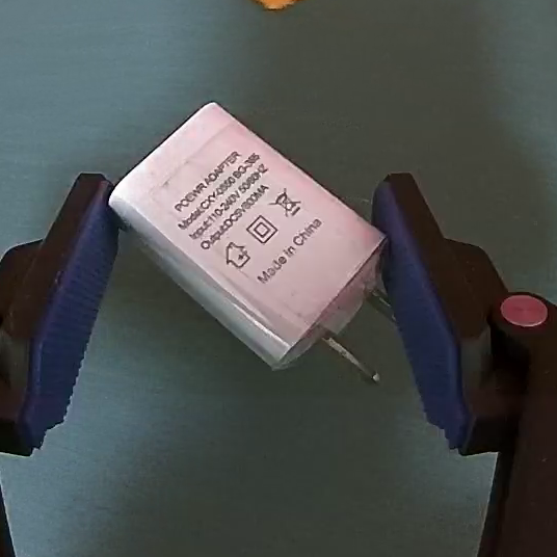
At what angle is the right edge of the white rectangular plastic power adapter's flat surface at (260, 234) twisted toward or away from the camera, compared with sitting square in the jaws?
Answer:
1 degree away
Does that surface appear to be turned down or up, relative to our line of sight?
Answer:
up
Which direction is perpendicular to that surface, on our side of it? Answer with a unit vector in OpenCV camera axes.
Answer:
(0.06, -0.17, -0.98)
